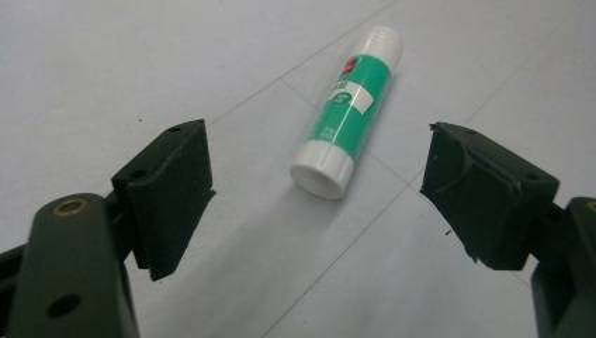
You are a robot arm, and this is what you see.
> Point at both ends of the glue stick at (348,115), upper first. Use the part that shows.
(392,29) and (309,191)
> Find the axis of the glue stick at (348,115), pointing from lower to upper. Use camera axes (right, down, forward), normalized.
x=0.44, y=-0.79, z=0.42
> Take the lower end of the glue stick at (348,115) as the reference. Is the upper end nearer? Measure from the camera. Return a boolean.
false
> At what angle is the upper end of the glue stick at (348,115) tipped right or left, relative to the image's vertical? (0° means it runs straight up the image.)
27 deg right
